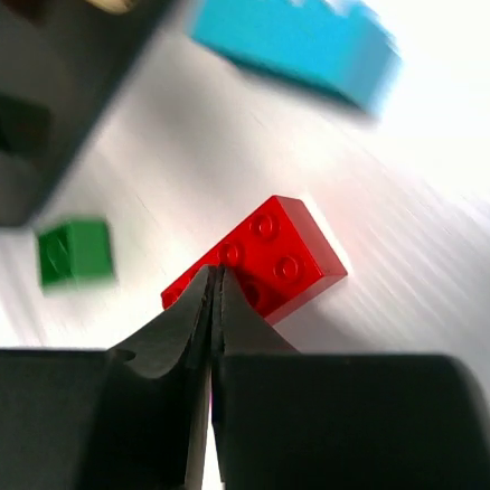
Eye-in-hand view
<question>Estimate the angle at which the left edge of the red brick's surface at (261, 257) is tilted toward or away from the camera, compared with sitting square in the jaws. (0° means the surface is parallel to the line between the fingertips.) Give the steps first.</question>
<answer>Normal (right, down, forward): x=-0.57, y=-0.03, z=-0.82
Line between the fingertips: x=1.00, y=0.01, z=0.02
Result: 36° away from the camera</answer>
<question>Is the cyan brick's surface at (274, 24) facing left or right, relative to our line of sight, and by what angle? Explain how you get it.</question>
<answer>Normal (right, down, forward): x=-0.56, y=-0.05, z=-0.82
Result: 35° left</answer>
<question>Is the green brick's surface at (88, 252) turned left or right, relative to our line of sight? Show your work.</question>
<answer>Normal (right, down, forward): x=0.78, y=-0.19, z=-0.59
Result: Right</answer>
